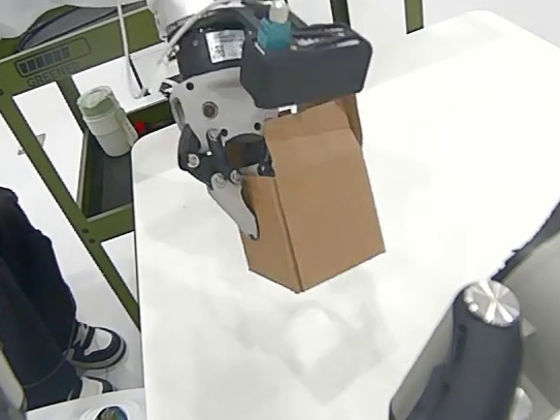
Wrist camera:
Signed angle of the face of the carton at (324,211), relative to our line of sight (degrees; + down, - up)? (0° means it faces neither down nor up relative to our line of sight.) 7
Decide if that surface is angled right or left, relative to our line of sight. Right.
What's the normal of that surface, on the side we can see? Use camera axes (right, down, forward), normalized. x=0.48, y=0.11, z=-0.87
